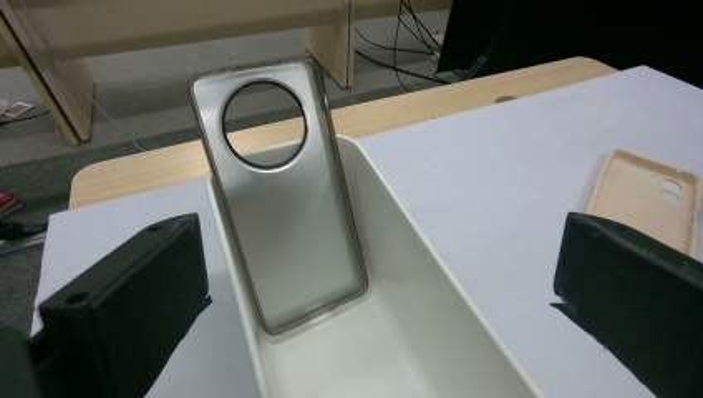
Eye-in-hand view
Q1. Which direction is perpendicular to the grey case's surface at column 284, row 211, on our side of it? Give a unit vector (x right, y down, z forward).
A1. [0.42, 0.12, -0.90]

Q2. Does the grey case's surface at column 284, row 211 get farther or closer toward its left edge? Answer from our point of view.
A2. Closer.

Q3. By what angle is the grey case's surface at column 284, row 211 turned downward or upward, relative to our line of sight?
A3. 9° down.

